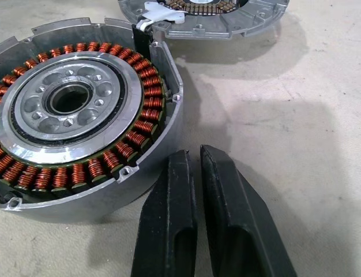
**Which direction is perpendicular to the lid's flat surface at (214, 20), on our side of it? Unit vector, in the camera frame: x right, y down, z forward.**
(0.06, -0.51, -0.86)

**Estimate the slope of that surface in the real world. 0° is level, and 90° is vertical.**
4°

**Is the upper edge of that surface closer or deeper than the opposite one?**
deeper

